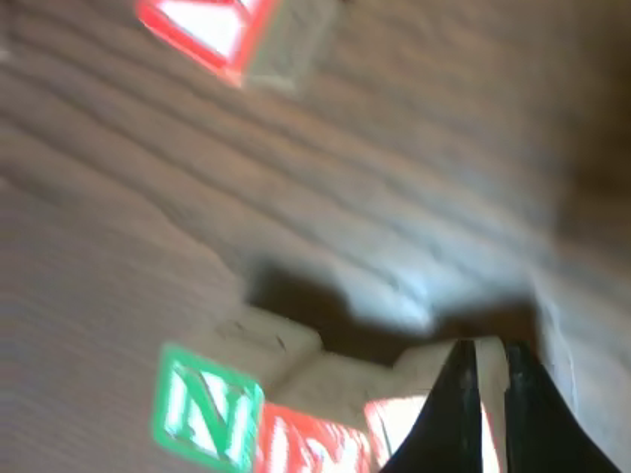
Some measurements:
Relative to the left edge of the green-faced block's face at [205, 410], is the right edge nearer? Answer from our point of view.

Yes

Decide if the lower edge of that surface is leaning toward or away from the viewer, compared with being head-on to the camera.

Away from the viewer

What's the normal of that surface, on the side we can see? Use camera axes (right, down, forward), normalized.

x=-0.48, y=0.18, z=-0.86

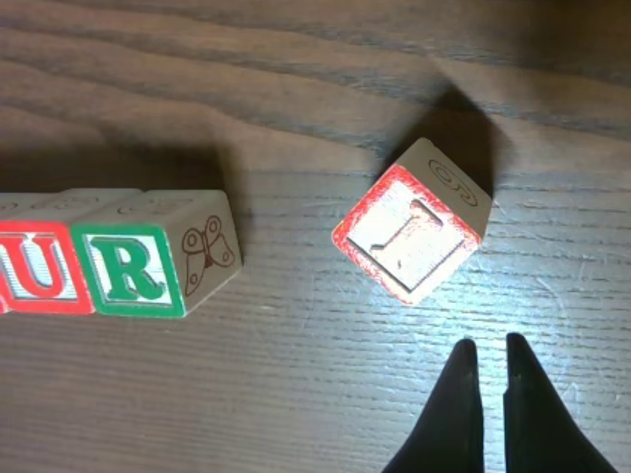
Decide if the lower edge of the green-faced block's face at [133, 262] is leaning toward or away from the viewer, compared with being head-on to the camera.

Away from the viewer

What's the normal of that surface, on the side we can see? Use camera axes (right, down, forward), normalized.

x=-0.41, y=0.37, z=-0.83

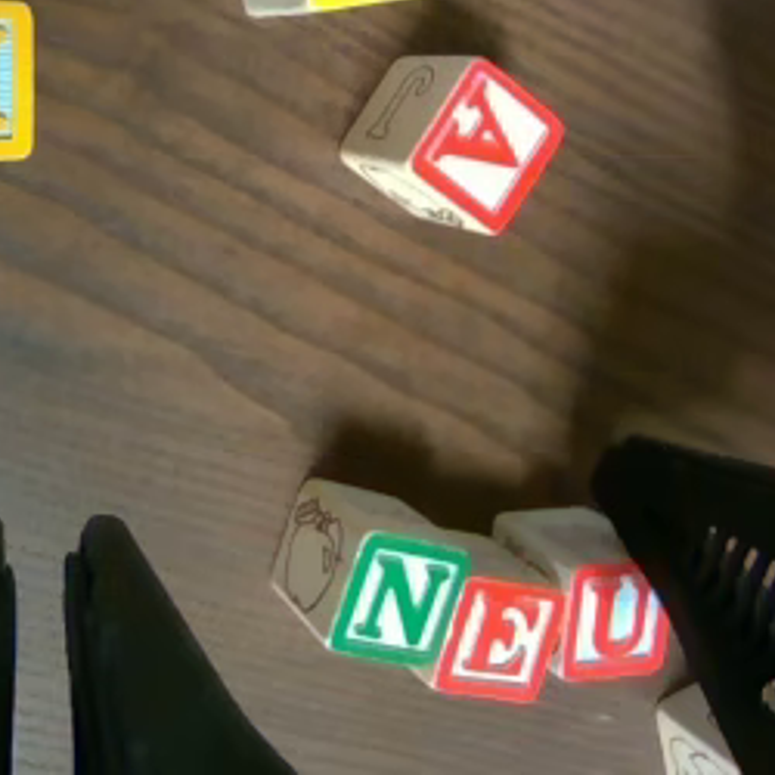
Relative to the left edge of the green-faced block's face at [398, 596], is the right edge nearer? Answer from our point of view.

No

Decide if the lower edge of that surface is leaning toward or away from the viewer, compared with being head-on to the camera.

Away from the viewer

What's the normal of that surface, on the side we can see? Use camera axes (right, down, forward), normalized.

x=0.54, y=0.27, z=-0.80

